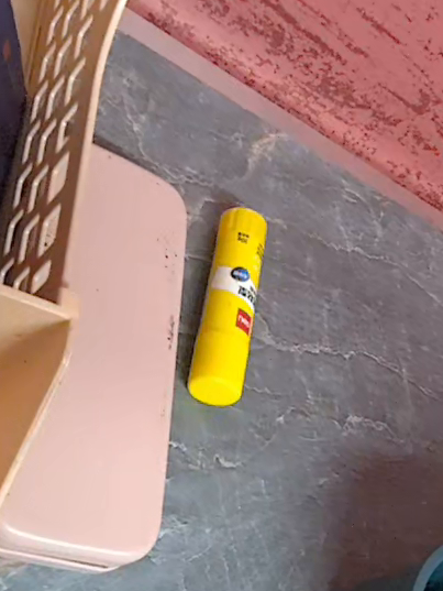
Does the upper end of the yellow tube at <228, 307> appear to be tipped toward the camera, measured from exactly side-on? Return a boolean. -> false
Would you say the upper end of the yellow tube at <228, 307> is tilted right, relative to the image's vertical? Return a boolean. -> true
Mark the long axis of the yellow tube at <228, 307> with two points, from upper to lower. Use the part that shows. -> <247, 208> and <210, 404>
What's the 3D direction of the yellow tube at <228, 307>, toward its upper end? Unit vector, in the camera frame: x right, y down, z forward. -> (0.17, -0.82, 0.55)
